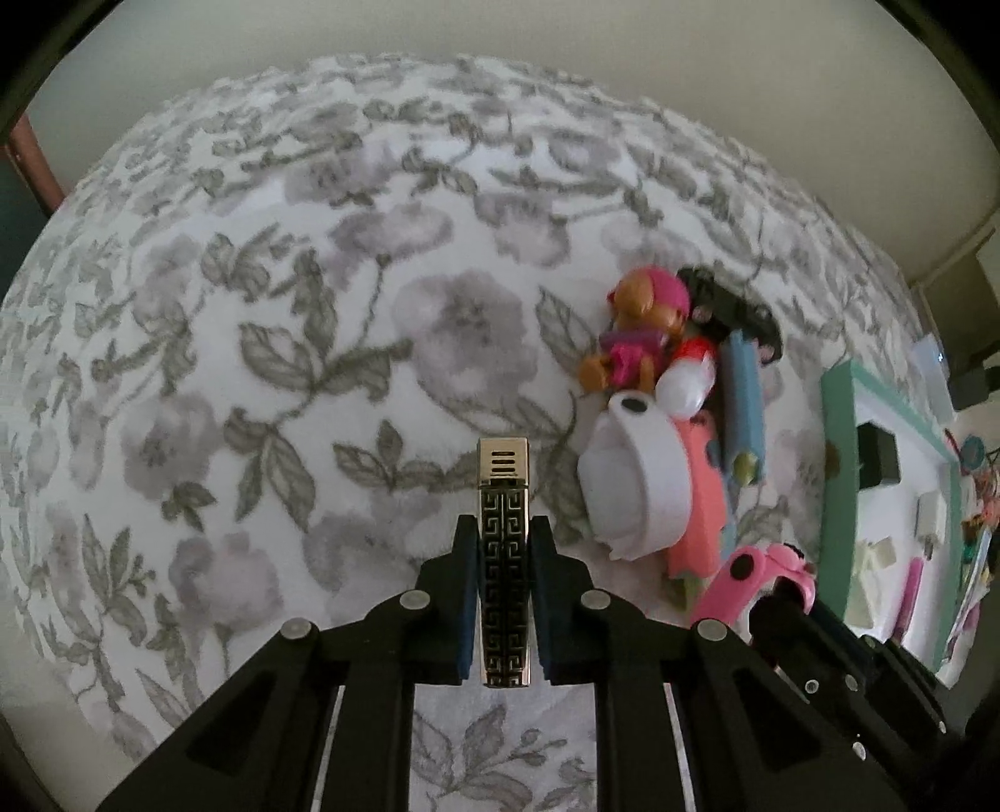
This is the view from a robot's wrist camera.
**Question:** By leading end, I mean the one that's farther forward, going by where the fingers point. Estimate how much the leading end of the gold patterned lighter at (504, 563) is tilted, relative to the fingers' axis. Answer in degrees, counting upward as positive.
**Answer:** 60

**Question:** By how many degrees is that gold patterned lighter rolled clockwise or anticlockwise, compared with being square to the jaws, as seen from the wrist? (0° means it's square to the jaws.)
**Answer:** anticlockwise by 2 deg

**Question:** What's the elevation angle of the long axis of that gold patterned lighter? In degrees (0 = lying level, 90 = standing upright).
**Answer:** 1 deg

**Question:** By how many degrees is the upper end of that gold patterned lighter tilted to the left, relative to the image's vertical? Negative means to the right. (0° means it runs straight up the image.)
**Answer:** 2

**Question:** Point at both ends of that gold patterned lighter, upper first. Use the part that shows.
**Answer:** (500, 437) and (508, 687)

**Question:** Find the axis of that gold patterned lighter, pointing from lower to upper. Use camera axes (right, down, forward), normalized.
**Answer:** (-0.03, -0.95, 0.32)

